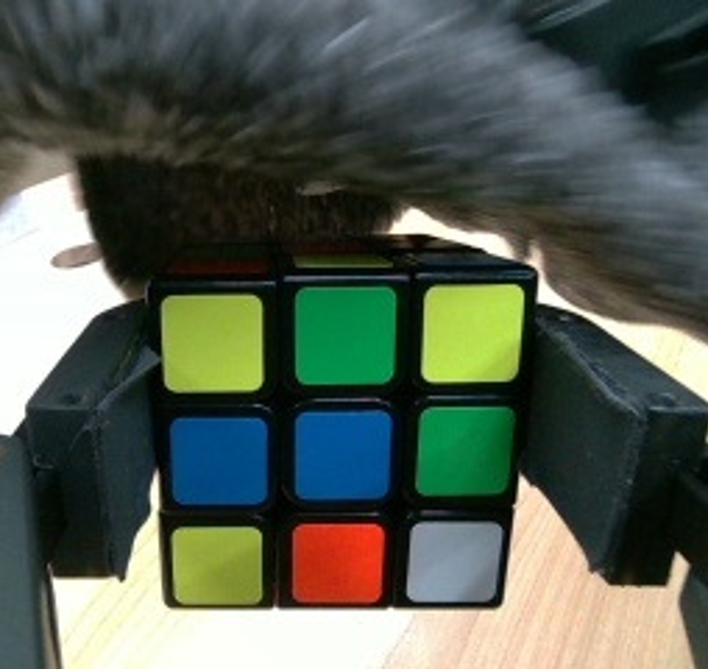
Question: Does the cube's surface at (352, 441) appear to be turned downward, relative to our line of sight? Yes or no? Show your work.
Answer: Normal (right, down, forward): x=0.12, y=0.21, z=-0.97
Result: Yes

